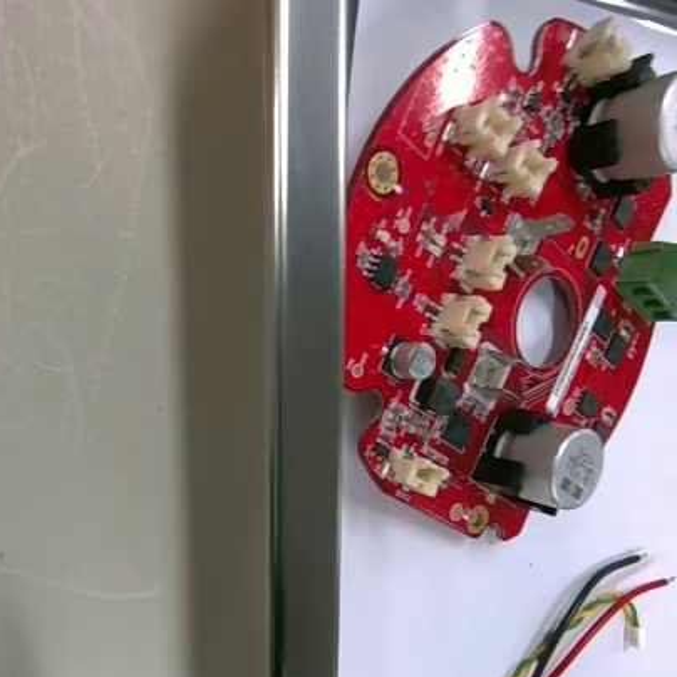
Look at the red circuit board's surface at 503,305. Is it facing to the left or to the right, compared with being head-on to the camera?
to the right
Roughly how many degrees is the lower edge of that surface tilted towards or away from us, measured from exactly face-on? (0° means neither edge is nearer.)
away from us by 4 degrees
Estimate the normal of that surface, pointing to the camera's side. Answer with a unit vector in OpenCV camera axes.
x=0.63, y=0.04, z=-0.78
